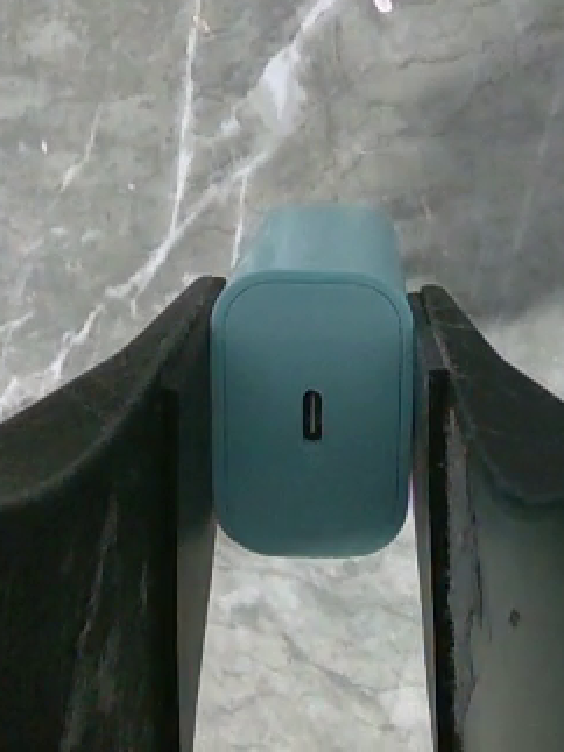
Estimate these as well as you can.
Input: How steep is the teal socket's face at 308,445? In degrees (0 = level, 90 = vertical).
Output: 35°
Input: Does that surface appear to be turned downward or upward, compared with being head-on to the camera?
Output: downward
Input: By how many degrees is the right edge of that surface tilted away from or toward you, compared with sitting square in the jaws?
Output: 0°
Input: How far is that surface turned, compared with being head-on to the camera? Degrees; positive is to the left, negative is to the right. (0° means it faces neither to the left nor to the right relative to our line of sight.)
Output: 3
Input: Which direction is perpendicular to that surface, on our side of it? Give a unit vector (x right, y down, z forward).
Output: x=-0.08, y=0.38, z=-0.92
